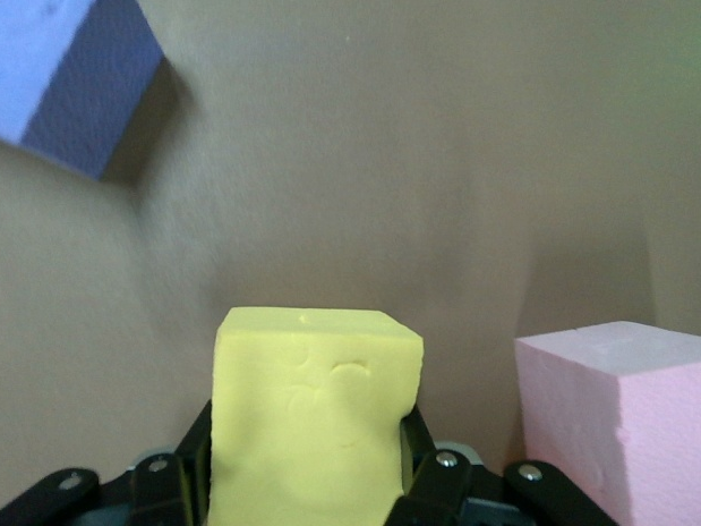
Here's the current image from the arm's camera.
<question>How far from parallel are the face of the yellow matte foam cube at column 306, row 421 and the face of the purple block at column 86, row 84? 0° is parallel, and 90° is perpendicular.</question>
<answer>86°</answer>
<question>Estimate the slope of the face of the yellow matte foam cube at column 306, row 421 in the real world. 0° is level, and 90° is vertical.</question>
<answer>3°</answer>
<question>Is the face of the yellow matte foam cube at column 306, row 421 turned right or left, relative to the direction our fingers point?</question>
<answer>right</answer>
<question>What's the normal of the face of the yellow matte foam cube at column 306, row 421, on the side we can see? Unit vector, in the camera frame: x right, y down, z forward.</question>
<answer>x=0.21, y=0.05, z=-0.98</answer>
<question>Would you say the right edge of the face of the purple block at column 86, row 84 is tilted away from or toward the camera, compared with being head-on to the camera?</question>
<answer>away from the camera</answer>
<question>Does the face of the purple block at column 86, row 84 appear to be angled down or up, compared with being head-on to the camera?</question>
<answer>down</answer>
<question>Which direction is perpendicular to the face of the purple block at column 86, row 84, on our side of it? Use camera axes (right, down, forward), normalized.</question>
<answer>x=0.89, y=0.42, z=0.15</answer>
